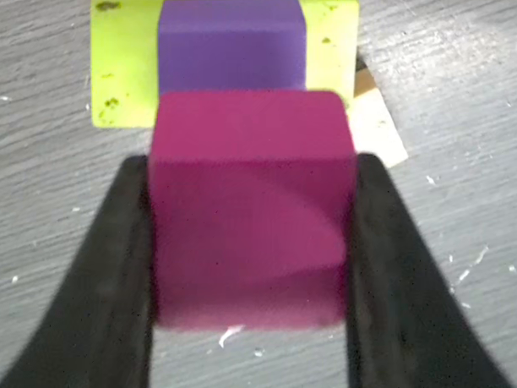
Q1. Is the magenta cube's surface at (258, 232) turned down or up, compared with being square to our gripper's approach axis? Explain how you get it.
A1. Normal (right, down, forward): (0.02, 0.59, -0.80)
Fingers: (-0.03, -0.82, 0.58)
Result: up

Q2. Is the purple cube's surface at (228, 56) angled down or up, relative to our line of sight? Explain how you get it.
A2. Normal (right, down, forward): (0.06, 0.59, -0.80)
Result: down

